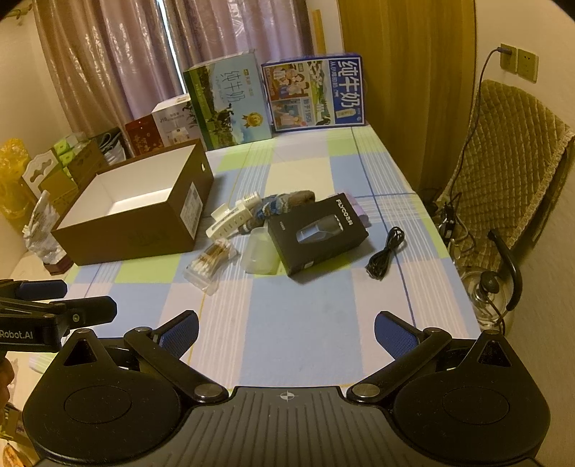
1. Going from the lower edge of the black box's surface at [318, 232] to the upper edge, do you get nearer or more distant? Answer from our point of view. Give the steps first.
Normal (right, down, forward): [0.04, -0.35, -0.93]
Result: More distant.
